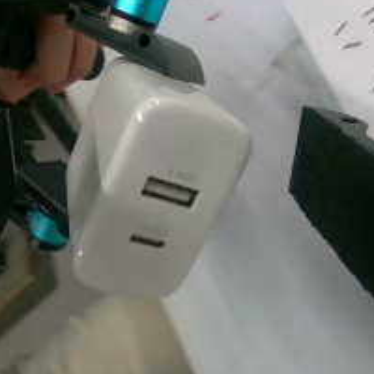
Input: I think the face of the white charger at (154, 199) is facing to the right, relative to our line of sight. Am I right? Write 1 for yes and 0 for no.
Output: 1
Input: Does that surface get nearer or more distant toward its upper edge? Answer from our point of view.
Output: Nearer.
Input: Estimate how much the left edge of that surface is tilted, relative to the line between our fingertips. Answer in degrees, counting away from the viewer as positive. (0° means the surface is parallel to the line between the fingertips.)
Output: -3
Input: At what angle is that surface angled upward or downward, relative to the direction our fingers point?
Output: 4° down.
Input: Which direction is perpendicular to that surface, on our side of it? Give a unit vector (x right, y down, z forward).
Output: x=0.21, y=0.44, z=-0.88
